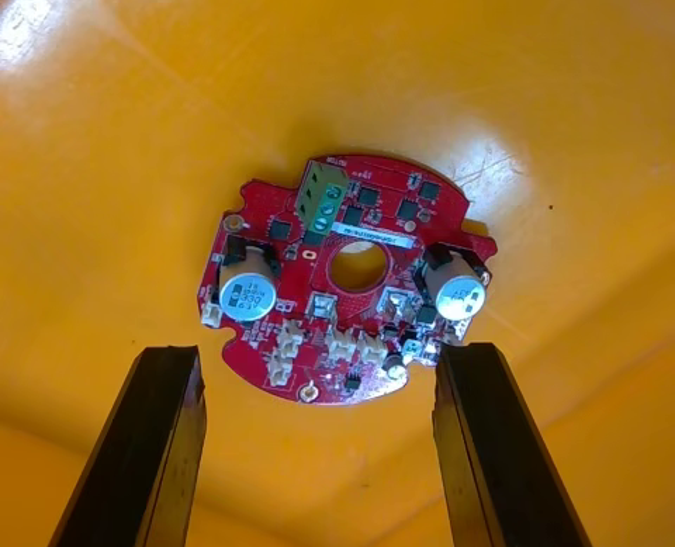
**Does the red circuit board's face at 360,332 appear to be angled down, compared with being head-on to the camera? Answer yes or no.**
Yes

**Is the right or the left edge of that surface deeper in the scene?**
The right edge

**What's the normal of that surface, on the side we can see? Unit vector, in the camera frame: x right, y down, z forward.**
[0.16, 0.55, -0.82]

